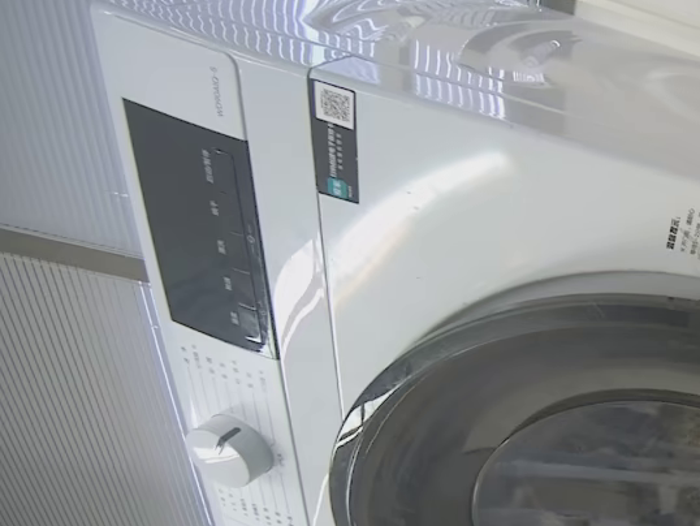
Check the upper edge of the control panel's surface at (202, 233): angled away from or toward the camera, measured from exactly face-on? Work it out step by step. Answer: Normal (right, down, forward): (-0.57, 0.40, -0.72)
Result: Toward.
